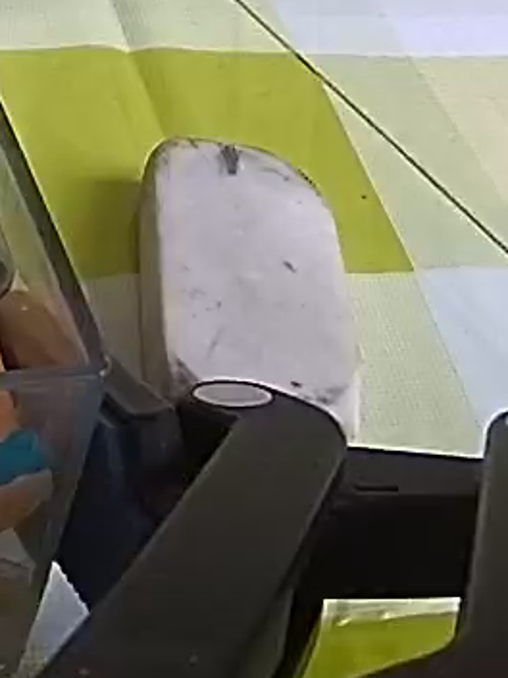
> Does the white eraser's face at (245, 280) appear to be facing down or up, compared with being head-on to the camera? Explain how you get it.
Normal (right, down, forward): (0.25, -0.70, -0.67)
Result: up
